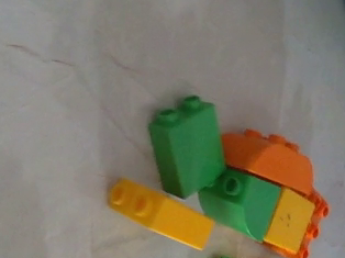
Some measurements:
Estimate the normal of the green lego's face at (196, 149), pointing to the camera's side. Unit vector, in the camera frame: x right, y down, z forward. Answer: (0.66, 0.17, -0.73)
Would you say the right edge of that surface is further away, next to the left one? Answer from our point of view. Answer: Yes
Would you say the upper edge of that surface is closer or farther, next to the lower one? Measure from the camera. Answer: Closer
